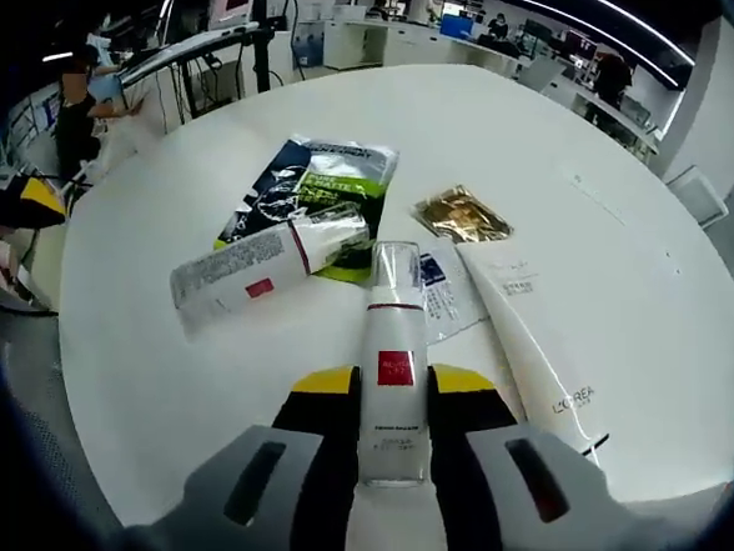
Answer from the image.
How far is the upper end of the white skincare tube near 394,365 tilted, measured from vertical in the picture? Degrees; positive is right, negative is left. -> 1
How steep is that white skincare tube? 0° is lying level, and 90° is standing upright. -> 6 degrees
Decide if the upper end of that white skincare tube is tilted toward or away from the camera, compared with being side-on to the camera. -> away
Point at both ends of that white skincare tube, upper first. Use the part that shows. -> 397,242 and 391,486
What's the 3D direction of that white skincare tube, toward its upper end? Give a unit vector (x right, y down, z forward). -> (0.09, -0.77, 0.63)
